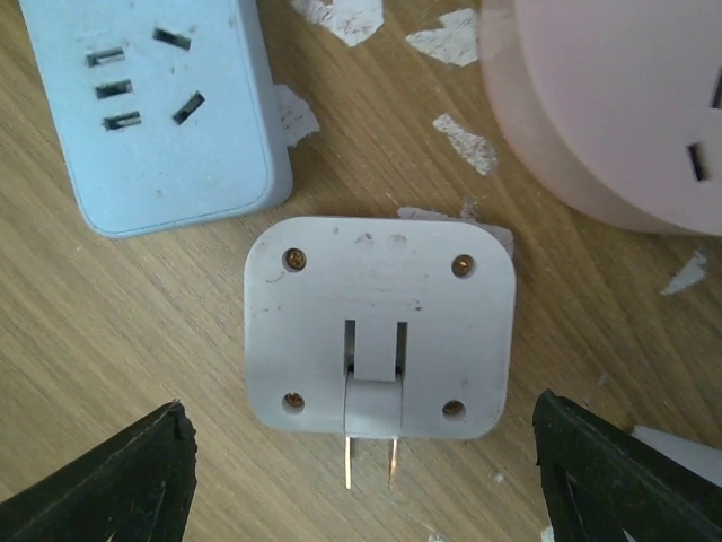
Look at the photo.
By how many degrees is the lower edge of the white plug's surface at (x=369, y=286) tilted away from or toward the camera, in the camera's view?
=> 10 degrees away from the camera
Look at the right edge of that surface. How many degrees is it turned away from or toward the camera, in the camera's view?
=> 1 degree toward the camera
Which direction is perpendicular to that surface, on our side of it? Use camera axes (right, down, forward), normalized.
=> [-0.04, 0.14, -0.99]
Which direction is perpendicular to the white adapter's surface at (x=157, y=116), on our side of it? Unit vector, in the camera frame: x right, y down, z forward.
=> [-0.02, 0.15, -0.99]
